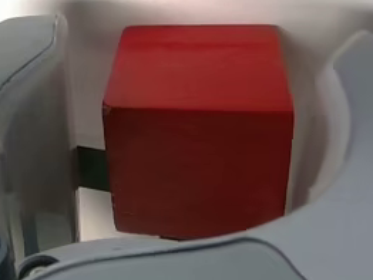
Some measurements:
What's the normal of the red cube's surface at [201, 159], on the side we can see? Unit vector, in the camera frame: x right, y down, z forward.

(-0.06, 0.57, -0.82)

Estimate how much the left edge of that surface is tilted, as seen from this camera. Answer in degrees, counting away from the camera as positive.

3

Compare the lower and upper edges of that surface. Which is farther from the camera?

Lower

